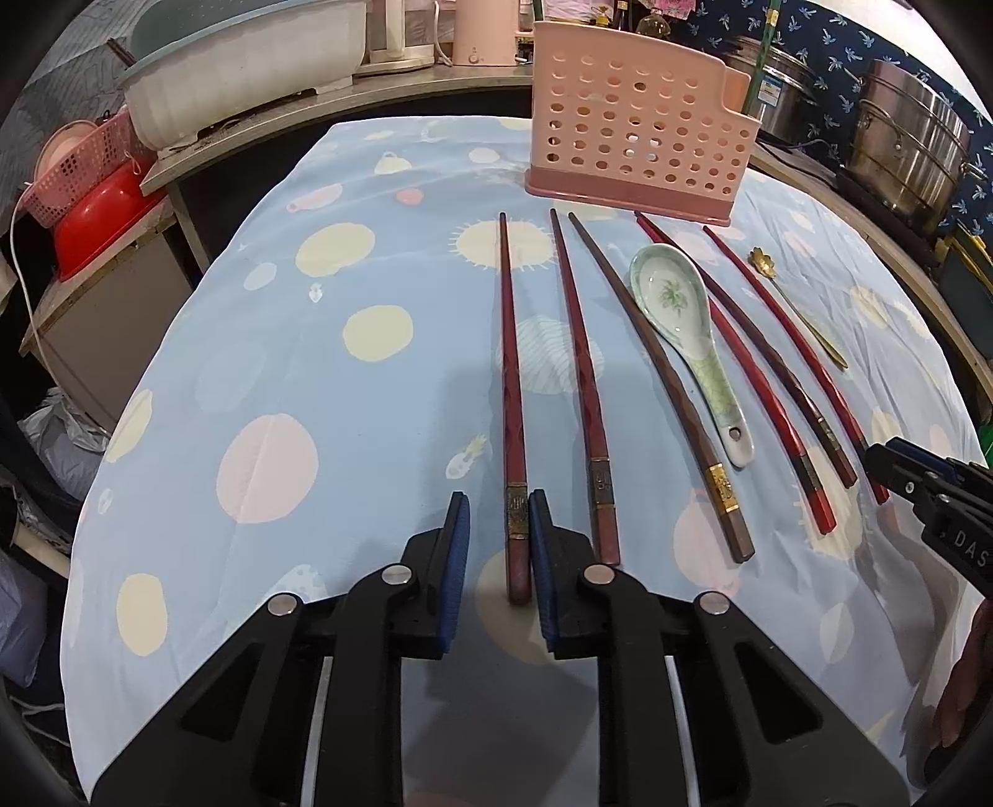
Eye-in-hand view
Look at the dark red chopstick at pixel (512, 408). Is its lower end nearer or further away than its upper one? Nearer.
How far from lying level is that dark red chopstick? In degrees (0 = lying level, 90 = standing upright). 0 degrees.
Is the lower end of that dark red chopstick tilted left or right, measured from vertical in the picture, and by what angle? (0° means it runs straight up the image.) 3 degrees right.
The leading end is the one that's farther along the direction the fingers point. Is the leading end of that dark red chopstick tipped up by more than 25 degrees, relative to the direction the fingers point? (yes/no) Yes.
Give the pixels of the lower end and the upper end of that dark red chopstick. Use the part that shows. (520, 605) and (502, 212)
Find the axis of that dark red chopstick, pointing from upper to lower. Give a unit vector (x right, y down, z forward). x=0.01, y=0.81, z=-0.58
